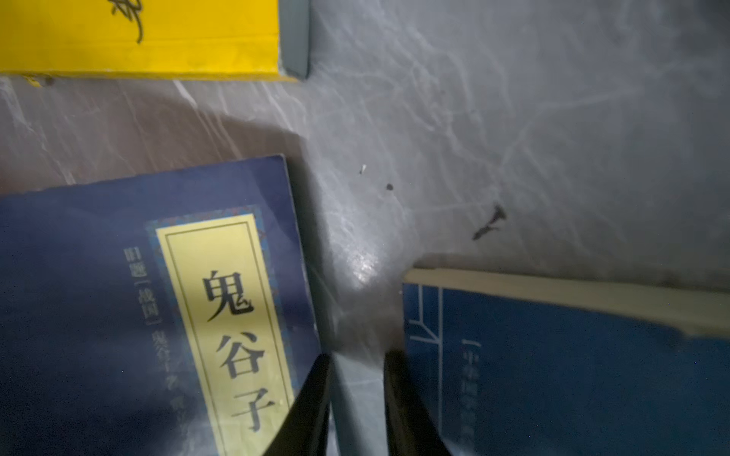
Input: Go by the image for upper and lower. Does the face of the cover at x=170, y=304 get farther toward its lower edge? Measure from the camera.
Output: yes
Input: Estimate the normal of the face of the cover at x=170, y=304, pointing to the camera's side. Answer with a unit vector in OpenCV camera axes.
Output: [0.17, 0.21, -0.96]
